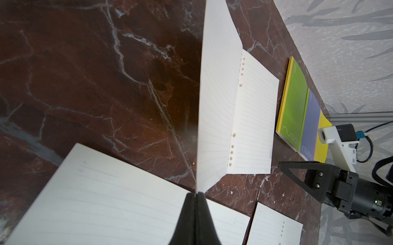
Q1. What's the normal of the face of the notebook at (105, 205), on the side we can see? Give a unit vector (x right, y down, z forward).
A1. (0.59, -0.02, -0.80)

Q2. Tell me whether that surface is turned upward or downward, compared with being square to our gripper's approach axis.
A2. Upward.

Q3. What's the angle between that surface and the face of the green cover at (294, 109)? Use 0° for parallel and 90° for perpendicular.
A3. 1 degree.

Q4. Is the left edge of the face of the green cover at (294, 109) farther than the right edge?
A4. No.

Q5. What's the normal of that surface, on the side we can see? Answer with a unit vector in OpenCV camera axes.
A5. (0.60, 0.00, -0.80)

